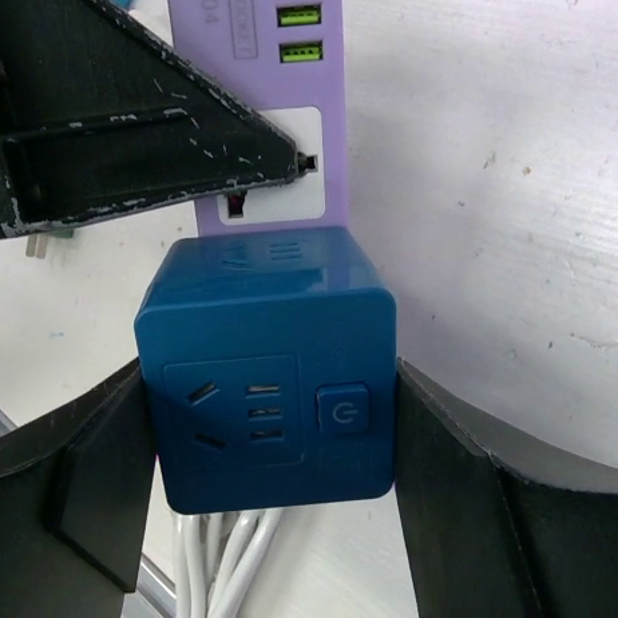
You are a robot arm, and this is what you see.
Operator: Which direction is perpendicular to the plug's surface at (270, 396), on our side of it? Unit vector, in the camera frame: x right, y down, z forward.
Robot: x=0.07, y=0.36, z=-0.93
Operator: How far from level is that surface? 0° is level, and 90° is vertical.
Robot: 41 deg
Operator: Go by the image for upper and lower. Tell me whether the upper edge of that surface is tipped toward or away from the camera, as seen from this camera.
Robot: Toward
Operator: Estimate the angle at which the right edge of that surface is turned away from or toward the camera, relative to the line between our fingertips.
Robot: 1 deg away
